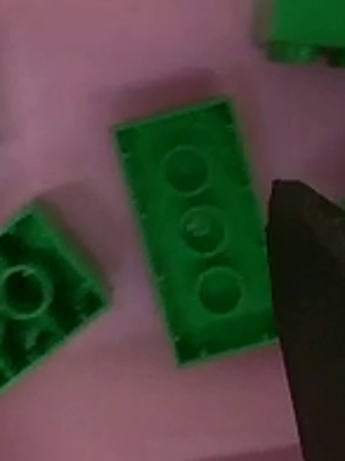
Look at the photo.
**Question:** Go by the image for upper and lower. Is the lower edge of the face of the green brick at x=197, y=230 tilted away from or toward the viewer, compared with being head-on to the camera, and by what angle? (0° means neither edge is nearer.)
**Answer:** 1 degree toward.

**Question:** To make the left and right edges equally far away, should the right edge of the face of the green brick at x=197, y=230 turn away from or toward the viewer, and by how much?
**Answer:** Turn it 6 degrees toward the viewer.

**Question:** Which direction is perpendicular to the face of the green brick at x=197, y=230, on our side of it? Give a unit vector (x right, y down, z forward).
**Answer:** [0.07, -0.02, -1.00]

